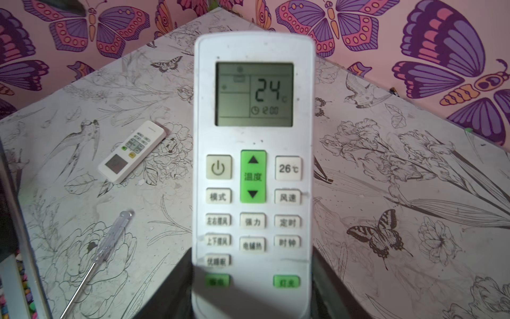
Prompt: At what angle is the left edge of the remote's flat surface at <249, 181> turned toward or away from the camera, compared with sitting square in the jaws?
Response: 2 deg away from the camera

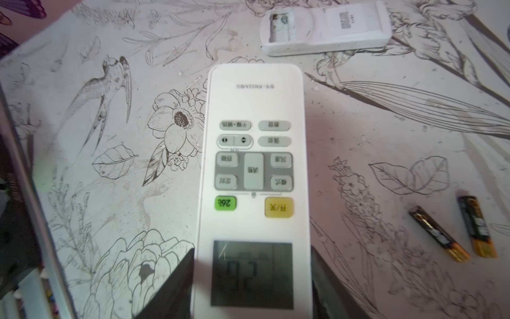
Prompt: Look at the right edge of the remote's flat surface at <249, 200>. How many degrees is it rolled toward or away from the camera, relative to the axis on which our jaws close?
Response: 3 deg toward the camera

